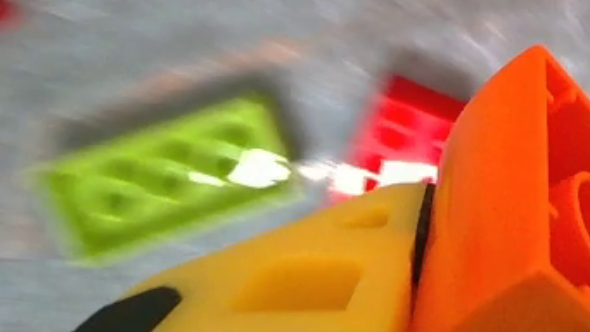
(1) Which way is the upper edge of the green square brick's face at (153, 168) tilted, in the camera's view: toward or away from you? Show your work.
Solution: Normal (right, down, forward): [-0.20, 0.42, -0.88]
Result: Toward me.
